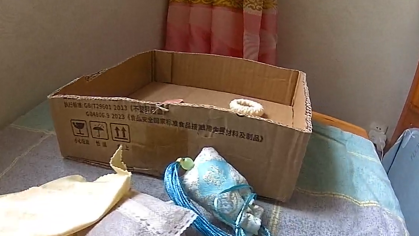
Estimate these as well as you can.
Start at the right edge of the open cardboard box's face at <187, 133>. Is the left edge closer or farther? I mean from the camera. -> Farther
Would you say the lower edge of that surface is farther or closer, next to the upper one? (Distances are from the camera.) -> Farther
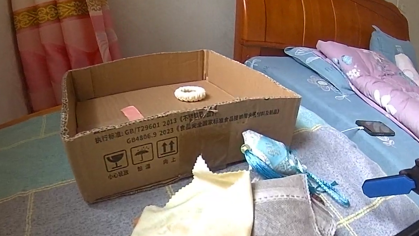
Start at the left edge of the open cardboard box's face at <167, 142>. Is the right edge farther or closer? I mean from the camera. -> Farther
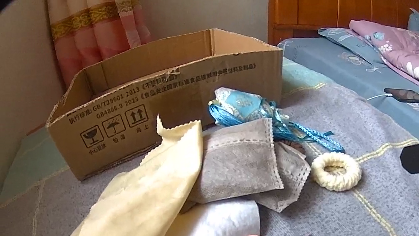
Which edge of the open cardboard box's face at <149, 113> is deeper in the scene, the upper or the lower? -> The lower edge
